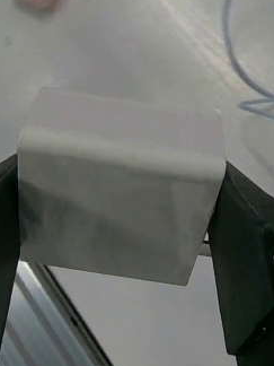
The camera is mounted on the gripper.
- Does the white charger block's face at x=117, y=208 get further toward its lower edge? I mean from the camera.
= yes
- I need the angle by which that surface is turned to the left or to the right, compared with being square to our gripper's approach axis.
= left by 4°
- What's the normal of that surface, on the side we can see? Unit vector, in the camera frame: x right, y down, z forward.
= x=-0.06, y=0.67, z=-0.74
